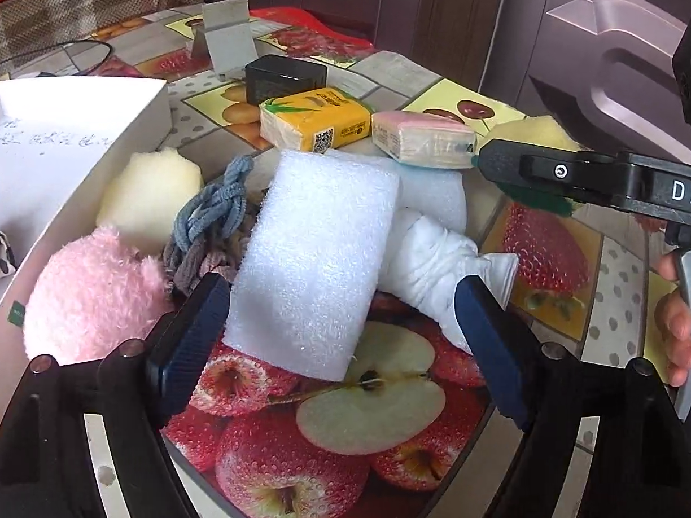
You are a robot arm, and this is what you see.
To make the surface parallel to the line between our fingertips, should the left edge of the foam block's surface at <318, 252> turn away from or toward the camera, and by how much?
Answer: Turn it 3 degrees toward the camera.
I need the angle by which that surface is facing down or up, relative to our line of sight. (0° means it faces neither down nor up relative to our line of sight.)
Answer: 8 degrees up.
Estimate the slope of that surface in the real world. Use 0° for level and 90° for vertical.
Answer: 30 degrees.
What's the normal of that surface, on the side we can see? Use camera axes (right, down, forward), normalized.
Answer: x=-0.03, y=-0.13, z=-0.99
